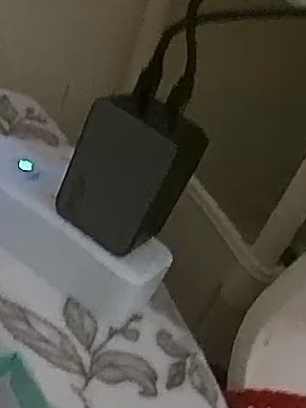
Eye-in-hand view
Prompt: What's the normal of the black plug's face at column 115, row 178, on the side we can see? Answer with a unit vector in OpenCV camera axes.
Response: [-0.39, 0.29, -0.87]

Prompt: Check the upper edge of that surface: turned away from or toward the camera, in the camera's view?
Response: toward

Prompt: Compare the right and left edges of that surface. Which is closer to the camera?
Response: right

